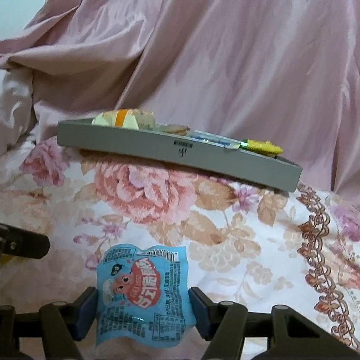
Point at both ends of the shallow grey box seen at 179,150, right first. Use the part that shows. 298,183 and 56,133
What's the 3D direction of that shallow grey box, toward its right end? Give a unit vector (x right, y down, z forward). x=0.98, y=0.21, z=-0.02
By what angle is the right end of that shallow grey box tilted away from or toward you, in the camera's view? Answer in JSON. {"direction": "toward", "degrees": 3}
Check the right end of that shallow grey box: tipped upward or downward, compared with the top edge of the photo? down
